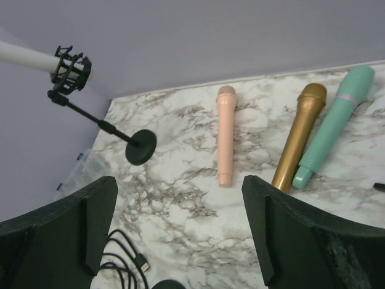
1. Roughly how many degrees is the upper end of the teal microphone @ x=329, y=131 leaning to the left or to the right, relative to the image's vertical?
right by 31 deg
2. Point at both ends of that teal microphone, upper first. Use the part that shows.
x=368, y=66 and x=296, y=187
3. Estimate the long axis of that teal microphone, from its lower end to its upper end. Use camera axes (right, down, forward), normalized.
x=0.52, y=-0.86, z=0.02
